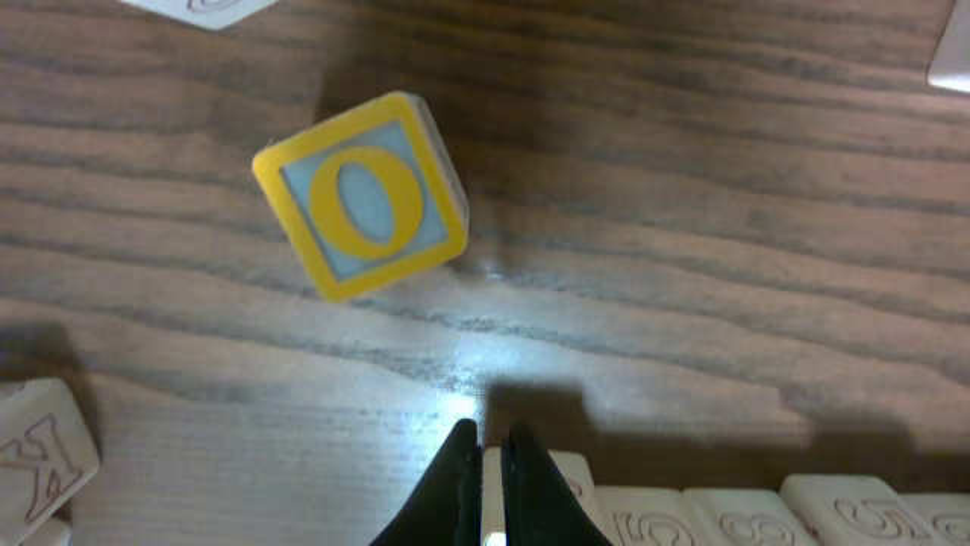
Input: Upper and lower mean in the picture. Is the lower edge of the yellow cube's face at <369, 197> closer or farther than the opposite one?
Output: Farther
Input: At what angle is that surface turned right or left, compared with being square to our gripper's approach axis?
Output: 2° right
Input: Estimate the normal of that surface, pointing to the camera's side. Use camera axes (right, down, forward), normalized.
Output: [0.03, 0.31, -0.95]
